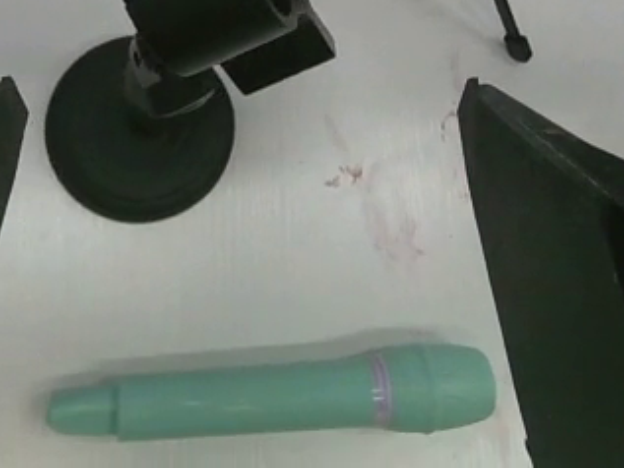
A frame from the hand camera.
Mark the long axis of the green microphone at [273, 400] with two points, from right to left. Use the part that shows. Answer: [494, 383] and [47, 415]
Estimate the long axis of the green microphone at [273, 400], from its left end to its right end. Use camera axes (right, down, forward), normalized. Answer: x=0.99, y=-0.05, z=0.15
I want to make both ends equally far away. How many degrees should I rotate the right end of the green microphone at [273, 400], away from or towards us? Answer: turn it 6 deg towards us
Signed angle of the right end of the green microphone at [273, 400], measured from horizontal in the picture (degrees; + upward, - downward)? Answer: 4
